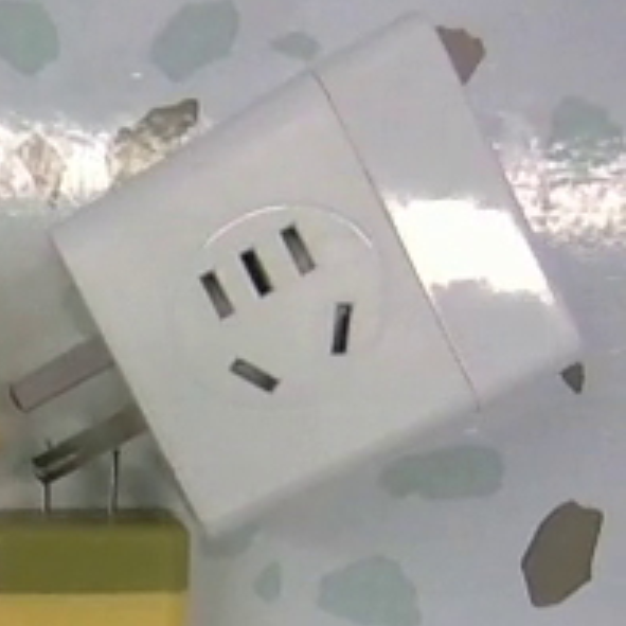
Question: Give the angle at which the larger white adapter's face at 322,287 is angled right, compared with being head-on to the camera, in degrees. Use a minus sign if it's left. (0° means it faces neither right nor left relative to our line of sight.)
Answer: 11

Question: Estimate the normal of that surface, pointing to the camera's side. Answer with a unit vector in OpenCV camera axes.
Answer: x=0.19, y=-0.01, z=-0.98

